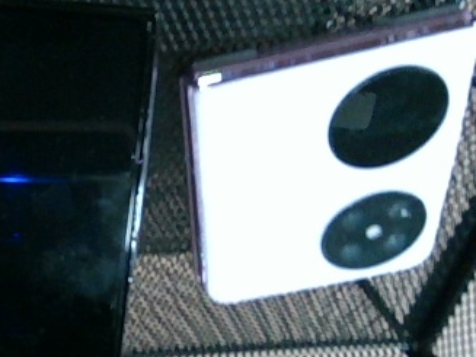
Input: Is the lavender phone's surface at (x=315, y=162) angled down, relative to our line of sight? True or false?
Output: True.
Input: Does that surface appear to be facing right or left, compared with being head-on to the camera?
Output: Right.
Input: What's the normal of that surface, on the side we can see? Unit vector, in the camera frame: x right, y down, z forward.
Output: (0.33, 0.53, -0.78)
